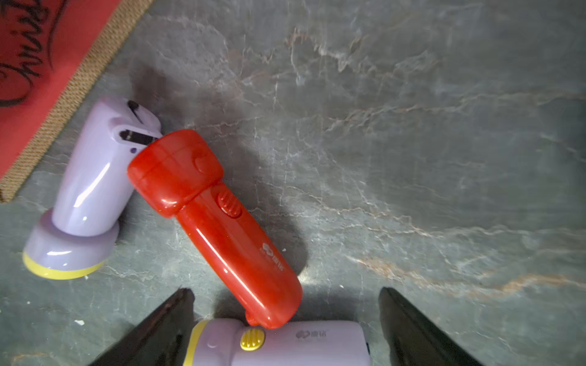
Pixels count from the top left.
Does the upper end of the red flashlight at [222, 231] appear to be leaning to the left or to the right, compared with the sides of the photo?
Left.

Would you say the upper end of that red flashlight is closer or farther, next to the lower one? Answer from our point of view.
Closer.

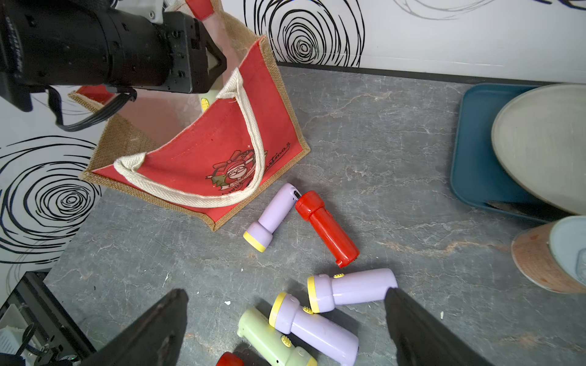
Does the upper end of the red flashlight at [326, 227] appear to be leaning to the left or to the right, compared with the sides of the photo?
Left.

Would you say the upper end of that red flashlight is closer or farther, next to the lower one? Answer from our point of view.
Farther.

